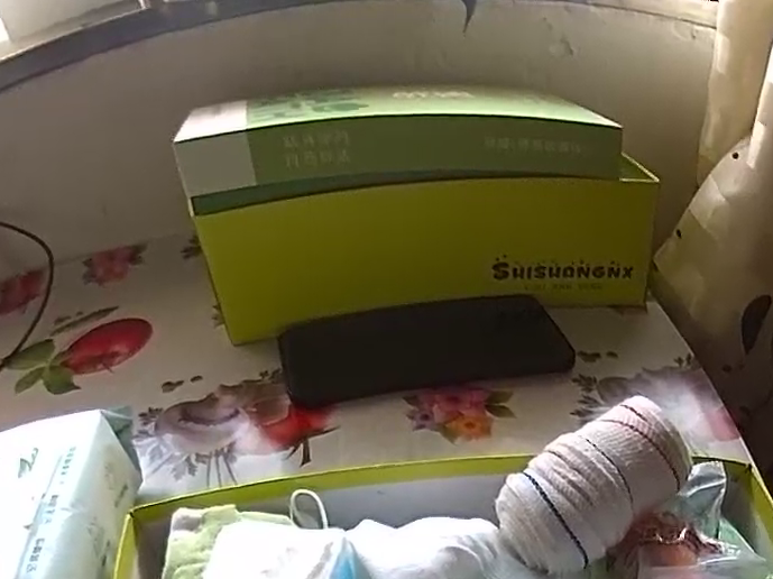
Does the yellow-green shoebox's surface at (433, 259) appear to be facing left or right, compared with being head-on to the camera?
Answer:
Right
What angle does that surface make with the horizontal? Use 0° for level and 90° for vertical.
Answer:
90°
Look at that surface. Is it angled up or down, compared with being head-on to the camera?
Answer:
Down
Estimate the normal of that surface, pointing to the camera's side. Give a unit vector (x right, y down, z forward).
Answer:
x=0.16, y=0.48, z=-0.86
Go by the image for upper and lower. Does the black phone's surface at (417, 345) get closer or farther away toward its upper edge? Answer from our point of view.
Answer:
Farther away
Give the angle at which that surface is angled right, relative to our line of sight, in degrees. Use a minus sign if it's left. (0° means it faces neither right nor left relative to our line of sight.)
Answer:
-6
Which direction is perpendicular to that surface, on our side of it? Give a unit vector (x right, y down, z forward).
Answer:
x=-0.10, y=-0.85, z=-0.51
